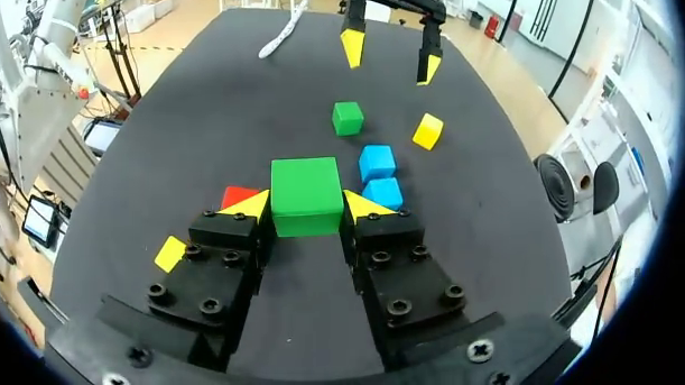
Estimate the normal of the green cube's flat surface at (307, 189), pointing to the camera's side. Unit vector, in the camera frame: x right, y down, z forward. (0.10, -0.49, -0.87)
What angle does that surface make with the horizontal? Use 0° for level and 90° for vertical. 5°
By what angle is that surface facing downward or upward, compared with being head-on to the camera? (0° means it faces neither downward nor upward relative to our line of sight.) up by 30°
